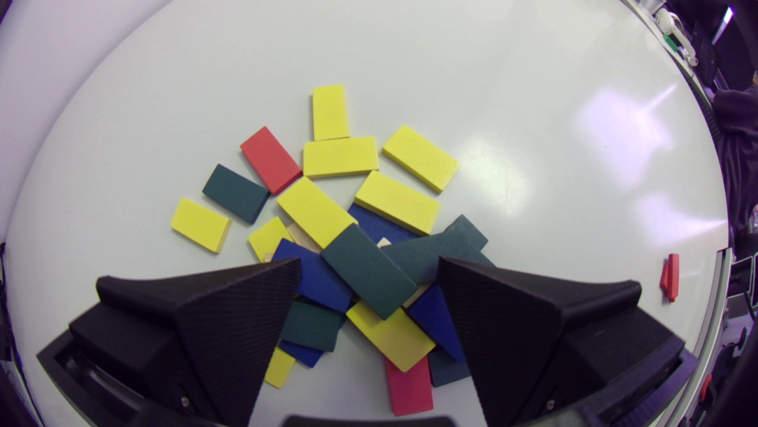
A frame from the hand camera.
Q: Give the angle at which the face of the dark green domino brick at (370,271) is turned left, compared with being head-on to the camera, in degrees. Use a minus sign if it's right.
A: -1
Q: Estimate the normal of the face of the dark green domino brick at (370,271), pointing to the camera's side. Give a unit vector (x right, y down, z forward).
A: x=0.04, y=-0.25, z=-0.97
